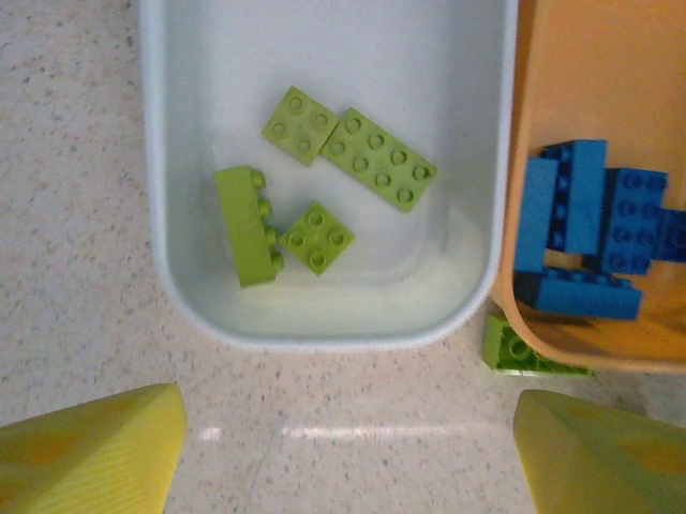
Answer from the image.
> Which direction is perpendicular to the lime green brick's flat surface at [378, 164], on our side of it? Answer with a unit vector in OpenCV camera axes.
(0.07, 0.16, -0.98)
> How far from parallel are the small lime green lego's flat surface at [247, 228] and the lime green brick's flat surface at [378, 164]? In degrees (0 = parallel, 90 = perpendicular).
1°
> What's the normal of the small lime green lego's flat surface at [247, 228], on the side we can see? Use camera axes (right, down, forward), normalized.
(0.06, 0.15, -0.99)
